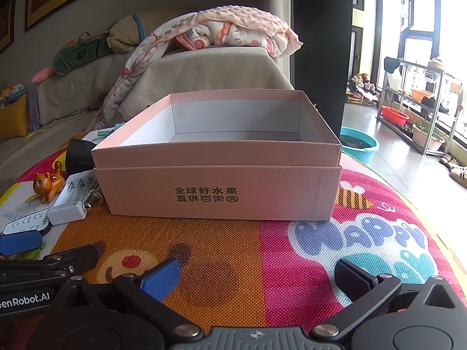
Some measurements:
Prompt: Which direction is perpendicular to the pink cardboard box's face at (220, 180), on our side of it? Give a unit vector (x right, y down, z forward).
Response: x=-0.12, y=0.47, z=-0.88

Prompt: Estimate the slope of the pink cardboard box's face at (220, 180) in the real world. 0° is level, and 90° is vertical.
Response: 88 degrees

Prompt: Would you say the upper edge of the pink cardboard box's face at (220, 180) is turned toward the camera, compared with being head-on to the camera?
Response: yes

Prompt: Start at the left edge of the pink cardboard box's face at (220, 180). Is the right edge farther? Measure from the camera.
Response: no

